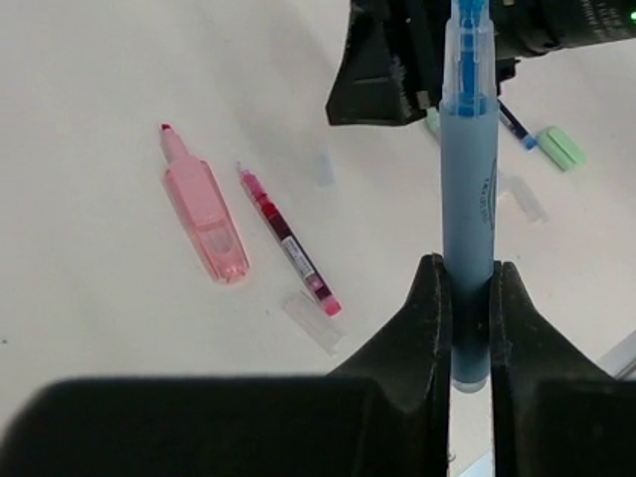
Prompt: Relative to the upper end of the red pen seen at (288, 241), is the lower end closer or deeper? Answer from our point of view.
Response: Closer

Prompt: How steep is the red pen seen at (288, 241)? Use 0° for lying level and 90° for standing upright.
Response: 1 degree

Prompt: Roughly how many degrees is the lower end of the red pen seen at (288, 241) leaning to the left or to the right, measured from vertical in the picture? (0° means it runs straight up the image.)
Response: 33 degrees to the right

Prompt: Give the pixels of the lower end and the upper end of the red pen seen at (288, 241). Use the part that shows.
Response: (335, 315) and (239, 165)

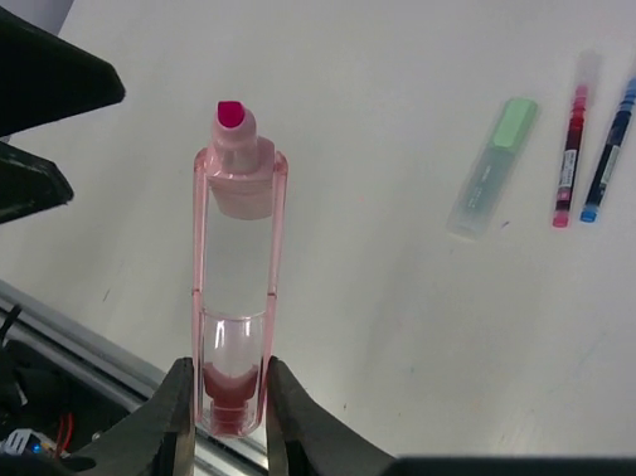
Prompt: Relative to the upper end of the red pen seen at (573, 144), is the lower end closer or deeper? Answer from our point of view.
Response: Closer

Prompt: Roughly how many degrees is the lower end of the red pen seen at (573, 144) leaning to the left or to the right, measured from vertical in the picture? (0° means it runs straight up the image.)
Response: 11 degrees to the left

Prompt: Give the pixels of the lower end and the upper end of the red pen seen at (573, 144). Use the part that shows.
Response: (558, 227) and (590, 51)

